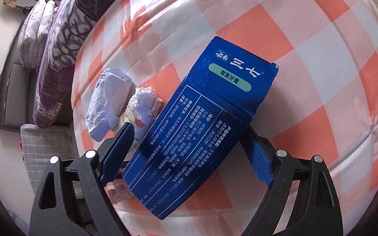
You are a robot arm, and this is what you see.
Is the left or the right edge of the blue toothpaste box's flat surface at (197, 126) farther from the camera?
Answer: Left
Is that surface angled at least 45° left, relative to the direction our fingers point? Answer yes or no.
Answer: No
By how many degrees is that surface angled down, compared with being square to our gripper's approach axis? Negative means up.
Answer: -31
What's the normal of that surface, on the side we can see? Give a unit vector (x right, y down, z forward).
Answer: (-0.30, -0.05, -0.95)
